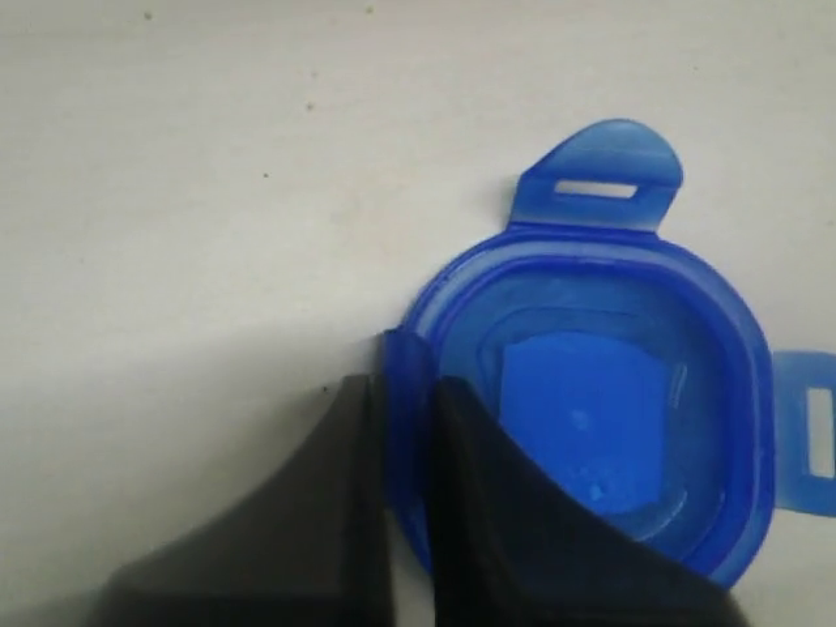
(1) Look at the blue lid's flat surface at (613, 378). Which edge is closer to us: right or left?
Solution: left
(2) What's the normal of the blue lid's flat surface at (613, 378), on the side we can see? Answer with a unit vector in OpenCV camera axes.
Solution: (0.15, -0.05, -0.99)
